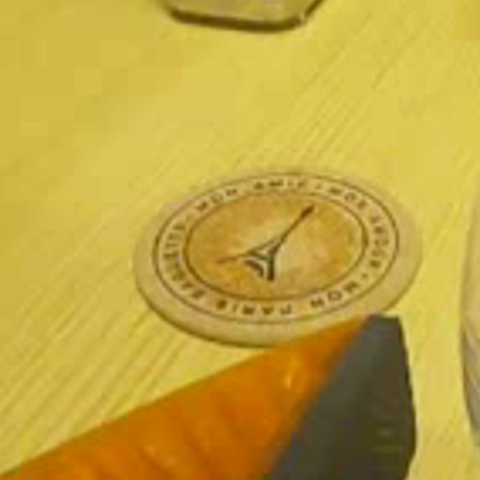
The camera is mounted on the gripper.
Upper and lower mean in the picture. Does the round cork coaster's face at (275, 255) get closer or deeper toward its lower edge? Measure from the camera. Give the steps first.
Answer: Normal (right, down, forward): [-0.19, -0.72, -0.67]
Result: Closer
